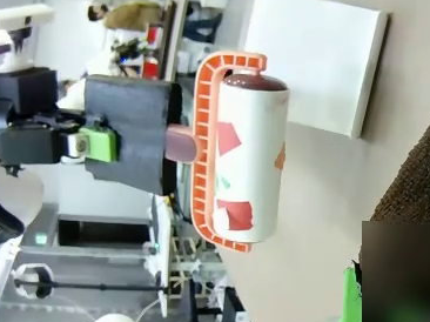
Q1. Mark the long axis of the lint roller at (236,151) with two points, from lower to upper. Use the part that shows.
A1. (237,251) and (239,52)

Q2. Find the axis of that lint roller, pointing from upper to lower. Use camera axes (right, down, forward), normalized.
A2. x=0.01, y=0.96, z=0.27

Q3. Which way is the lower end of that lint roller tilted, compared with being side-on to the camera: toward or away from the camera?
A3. away from the camera

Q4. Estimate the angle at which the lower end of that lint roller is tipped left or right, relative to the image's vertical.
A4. 0 deg

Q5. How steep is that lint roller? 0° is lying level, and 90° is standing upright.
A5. 7 deg

